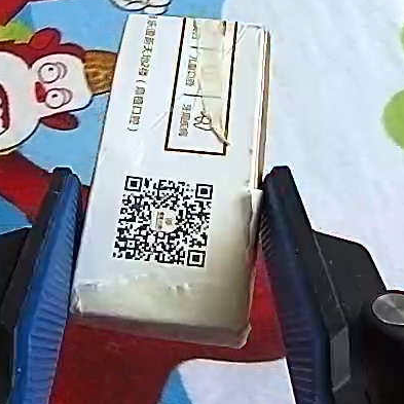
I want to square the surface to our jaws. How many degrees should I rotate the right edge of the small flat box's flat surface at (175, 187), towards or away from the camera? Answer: turn it away from the camera by 2°
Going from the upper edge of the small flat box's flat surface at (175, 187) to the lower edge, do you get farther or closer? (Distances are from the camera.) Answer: closer
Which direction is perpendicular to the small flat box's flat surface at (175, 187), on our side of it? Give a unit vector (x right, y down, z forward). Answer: x=0.01, y=-0.31, z=-0.95
